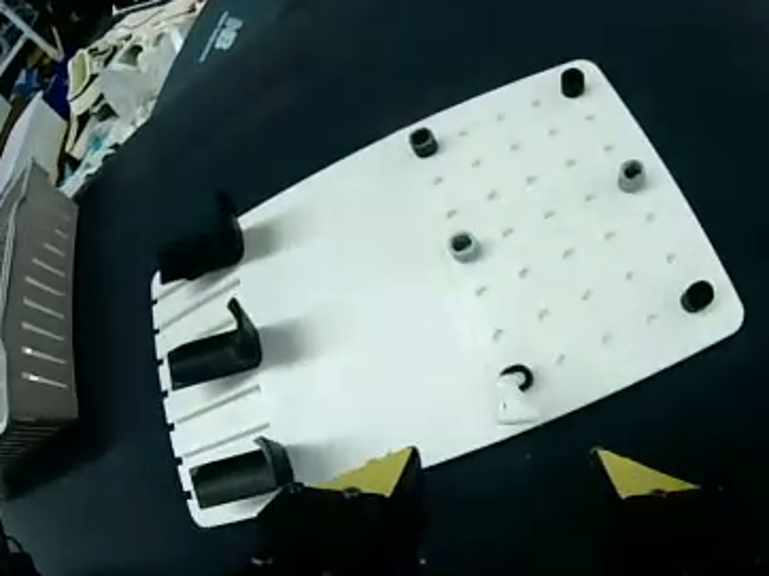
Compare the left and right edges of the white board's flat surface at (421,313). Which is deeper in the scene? Left.
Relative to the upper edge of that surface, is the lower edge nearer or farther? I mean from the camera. Nearer.
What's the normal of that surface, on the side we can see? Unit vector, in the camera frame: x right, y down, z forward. [-0.39, -0.25, -0.89]
